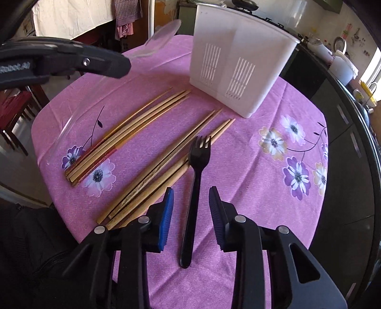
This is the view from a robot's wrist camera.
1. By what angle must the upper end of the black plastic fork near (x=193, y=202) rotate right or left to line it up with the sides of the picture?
Turn it left by 8°
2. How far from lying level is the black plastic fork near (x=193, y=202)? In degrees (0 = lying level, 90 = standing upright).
4°
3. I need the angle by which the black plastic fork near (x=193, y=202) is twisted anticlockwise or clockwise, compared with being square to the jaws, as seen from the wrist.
Clockwise by 10°
